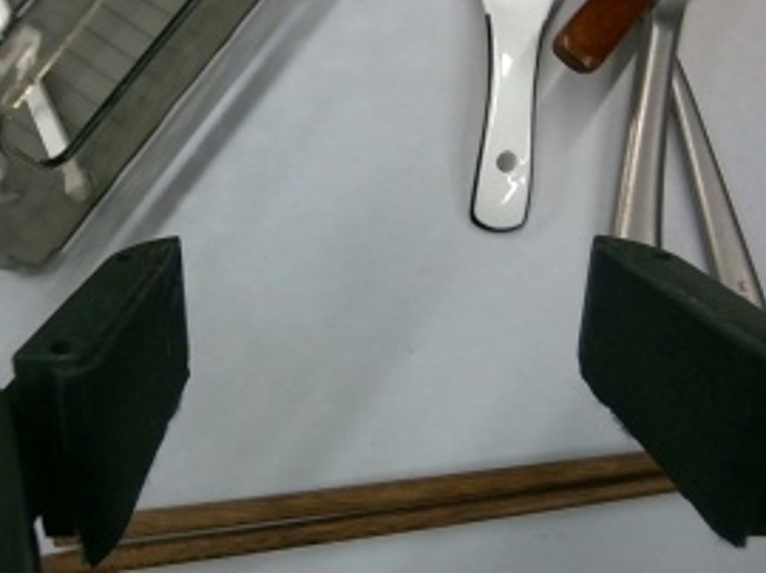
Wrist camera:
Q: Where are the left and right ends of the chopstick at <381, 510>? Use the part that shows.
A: <98, 543> and <667, 473>
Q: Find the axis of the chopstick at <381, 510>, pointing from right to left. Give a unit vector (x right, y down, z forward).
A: x=-0.99, y=0.14, z=-0.03
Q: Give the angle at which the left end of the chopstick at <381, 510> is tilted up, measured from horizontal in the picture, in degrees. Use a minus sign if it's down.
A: -7
